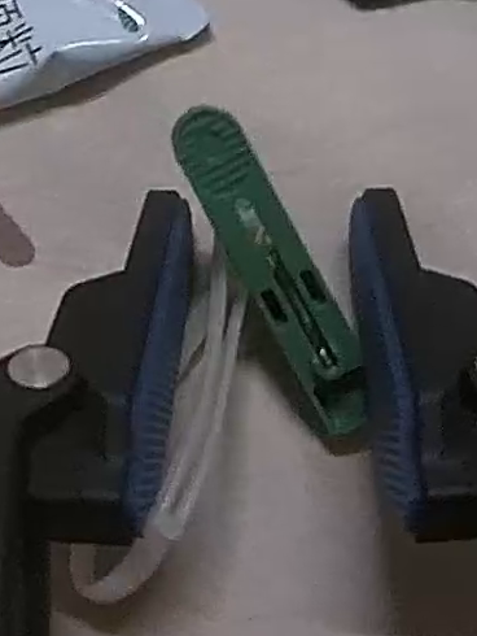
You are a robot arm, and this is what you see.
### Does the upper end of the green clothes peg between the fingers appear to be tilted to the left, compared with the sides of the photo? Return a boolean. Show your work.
Ends: upper column 191, row 109; lower column 365, row 434
Result: true

